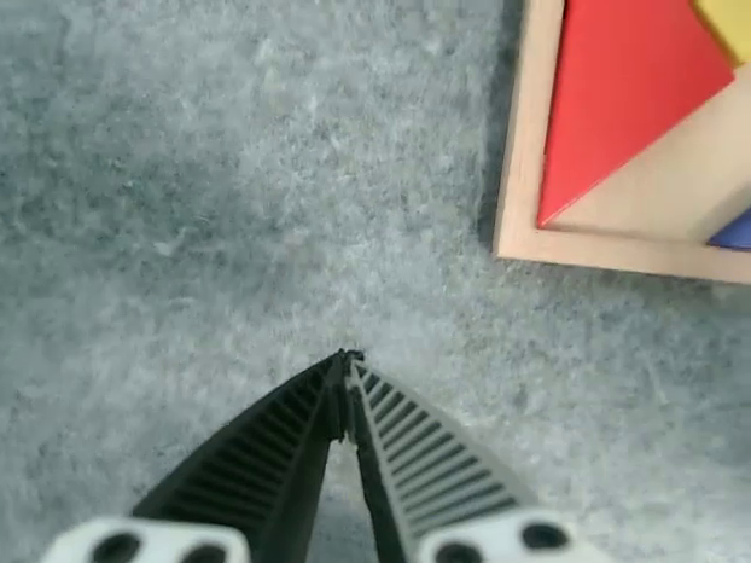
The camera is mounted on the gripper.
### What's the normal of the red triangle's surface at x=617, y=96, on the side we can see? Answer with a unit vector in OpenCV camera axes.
[-0.04, 0.11, -0.99]

